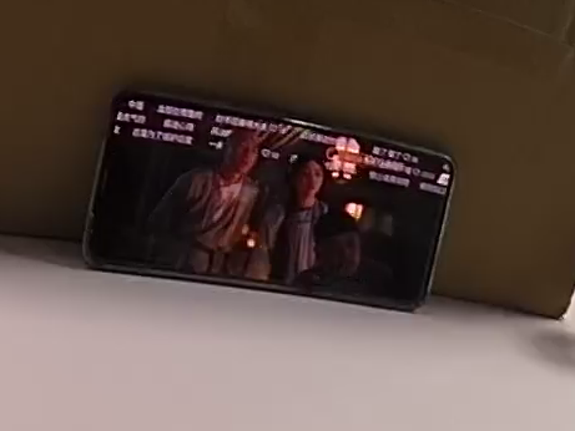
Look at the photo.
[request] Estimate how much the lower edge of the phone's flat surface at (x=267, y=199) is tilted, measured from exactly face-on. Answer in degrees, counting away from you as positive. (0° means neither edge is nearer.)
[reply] -2
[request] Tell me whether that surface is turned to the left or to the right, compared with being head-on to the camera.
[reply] right
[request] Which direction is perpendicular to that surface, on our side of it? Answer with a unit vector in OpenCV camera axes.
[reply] x=0.25, y=-0.01, z=-0.97
